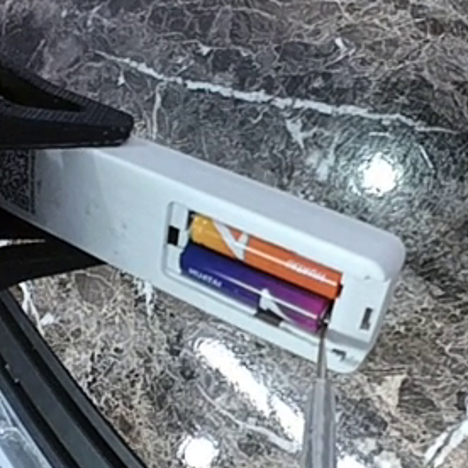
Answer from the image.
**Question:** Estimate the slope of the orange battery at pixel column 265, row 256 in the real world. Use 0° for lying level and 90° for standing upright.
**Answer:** 13 deg.

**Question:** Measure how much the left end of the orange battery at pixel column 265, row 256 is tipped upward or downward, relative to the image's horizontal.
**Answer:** Up by 23 deg.

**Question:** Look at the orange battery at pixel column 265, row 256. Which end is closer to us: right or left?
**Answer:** Right.

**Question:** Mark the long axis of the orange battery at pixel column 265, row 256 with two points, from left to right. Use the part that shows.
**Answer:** column 191, row 225 and column 339, row 288

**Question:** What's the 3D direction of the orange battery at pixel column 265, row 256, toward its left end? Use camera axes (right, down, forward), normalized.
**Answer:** [-0.86, -0.36, 0.38]

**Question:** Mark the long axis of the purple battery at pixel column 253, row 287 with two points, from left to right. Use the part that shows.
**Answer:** column 180, row 256 and column 325, row 318

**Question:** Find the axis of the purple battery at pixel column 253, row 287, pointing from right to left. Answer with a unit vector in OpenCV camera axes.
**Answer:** [-0.86, -0.35, 0.37]

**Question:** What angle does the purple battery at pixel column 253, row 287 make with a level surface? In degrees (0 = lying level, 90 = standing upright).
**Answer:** 13 deg.

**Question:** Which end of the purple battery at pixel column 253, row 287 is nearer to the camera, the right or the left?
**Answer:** Right.

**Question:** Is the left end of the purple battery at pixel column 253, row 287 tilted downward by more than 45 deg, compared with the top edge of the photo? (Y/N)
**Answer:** N

